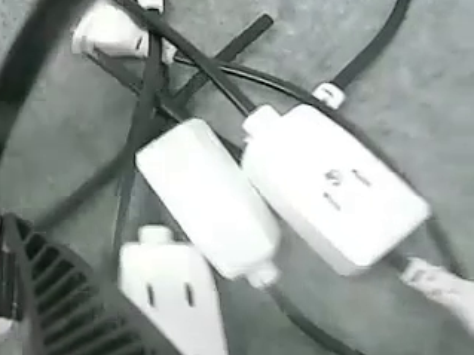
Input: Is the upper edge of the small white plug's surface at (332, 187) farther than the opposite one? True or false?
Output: True
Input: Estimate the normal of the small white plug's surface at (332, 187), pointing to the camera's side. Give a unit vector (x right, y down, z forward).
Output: [0.06, -0.37, -0.93]
